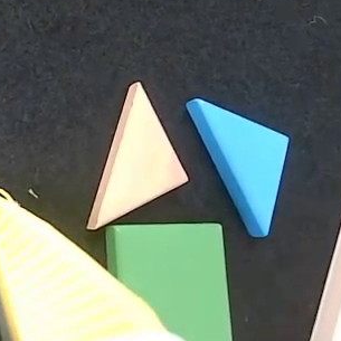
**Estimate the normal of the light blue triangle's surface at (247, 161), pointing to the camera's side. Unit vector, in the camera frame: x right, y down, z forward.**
x=0.41, y=-0.10, z=-0.91

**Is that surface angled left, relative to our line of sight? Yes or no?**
no

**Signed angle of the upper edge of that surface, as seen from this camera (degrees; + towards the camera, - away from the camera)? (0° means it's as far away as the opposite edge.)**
-8

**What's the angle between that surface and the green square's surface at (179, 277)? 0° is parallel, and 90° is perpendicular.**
3 deg

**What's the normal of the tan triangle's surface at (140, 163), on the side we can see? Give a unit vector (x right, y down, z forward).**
x=0.45, y=-0.08, z=-0.89

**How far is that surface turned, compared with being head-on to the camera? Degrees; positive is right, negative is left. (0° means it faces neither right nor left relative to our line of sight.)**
24

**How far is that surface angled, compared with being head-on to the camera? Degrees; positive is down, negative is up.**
-6

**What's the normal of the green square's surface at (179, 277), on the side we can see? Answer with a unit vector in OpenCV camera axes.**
x=0.47, y=-0.09, z=-0.88

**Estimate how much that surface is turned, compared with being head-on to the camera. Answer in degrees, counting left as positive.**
-28

